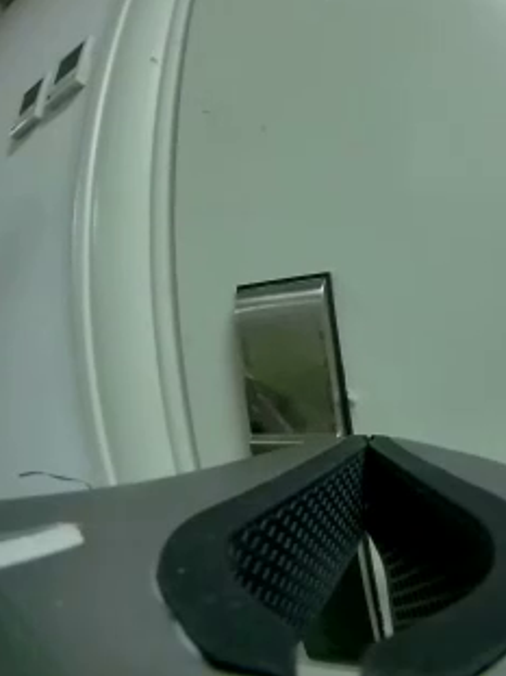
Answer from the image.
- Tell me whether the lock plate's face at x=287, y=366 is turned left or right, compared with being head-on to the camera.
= Left.
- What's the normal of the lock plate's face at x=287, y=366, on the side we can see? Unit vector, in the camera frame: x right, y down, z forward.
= x=-0.52, y=0.04, z=-0.86
